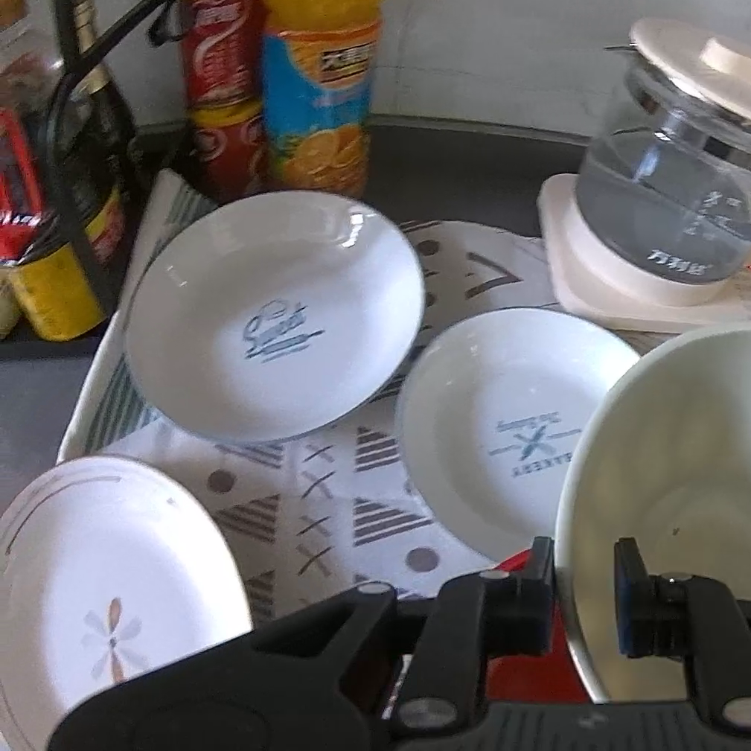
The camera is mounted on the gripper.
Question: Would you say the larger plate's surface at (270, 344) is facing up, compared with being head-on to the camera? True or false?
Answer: True.

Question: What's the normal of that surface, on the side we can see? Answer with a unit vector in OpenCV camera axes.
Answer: [-0.01, -0.53, -0.85]

